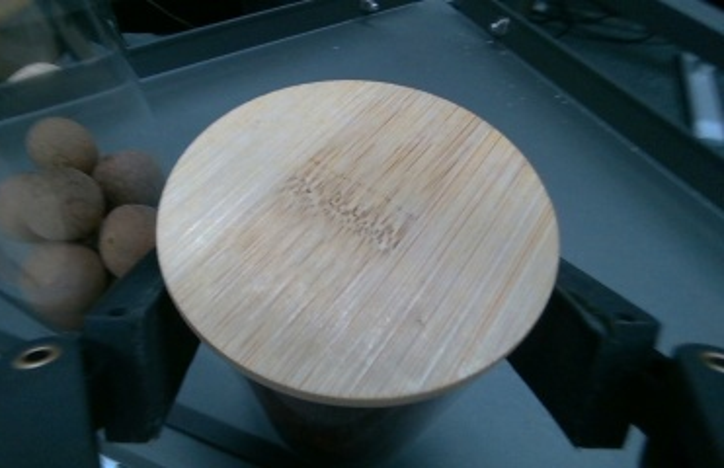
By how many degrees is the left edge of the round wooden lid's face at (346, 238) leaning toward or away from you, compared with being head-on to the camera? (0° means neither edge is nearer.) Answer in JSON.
{"direction": "toward", "degrees": 4}
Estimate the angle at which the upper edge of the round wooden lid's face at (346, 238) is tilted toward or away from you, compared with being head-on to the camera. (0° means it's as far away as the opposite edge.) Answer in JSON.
{"direction": "away", "degrees": 34}
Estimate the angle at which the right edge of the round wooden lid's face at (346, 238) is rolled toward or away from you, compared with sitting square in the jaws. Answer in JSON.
{"direction": "toward", "degrees": 1}
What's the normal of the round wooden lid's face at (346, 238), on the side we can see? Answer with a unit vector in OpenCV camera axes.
(0.08, -0.57, -0.82)
